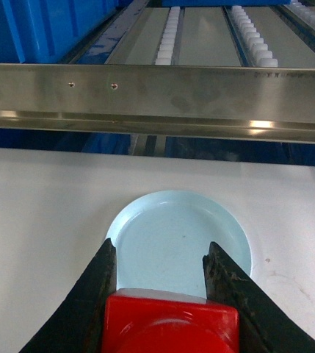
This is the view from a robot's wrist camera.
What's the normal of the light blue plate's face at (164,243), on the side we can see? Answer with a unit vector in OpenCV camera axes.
x=0.02, y=-0.67, z=-0.74

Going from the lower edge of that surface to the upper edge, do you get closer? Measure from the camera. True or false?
False.

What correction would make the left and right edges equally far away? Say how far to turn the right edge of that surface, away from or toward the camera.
Turn it toward the camera by 3 degrees.

